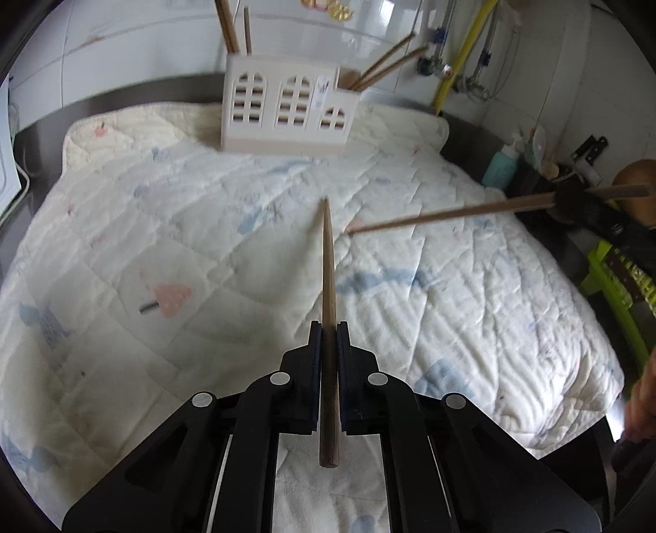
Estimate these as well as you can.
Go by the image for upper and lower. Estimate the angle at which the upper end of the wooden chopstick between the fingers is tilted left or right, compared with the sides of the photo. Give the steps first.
Ends: upper x=328, y=197; lower x=329, y=467
Result: 0 deg

